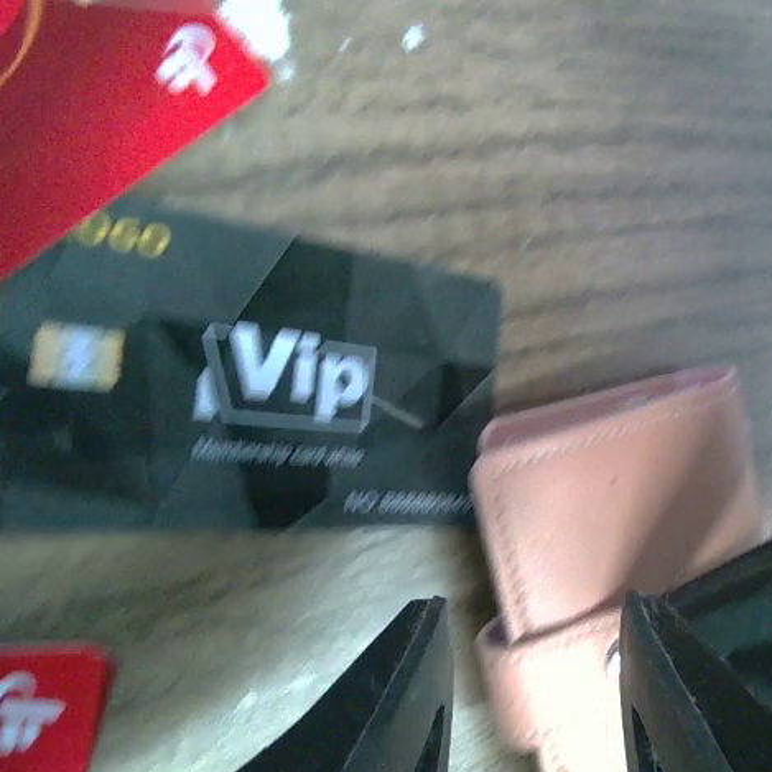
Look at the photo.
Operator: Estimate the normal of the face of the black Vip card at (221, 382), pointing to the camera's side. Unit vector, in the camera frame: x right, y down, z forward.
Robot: [0.35, -0.01, -0.94]
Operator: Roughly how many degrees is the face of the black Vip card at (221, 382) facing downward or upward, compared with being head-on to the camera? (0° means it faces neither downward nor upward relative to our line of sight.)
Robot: 1 degree upward
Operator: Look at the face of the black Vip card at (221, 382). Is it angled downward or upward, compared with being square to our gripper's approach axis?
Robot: upward
